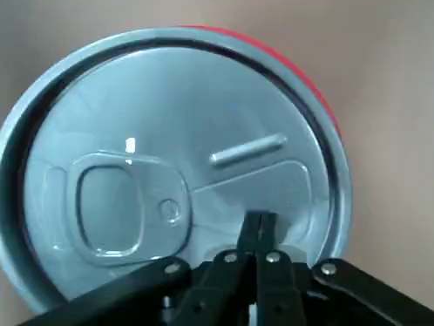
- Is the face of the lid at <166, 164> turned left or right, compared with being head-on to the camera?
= left
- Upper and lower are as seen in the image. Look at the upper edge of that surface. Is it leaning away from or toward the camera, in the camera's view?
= toward
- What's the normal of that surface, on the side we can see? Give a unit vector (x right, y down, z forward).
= [-0.16, 0.19, -0.97]
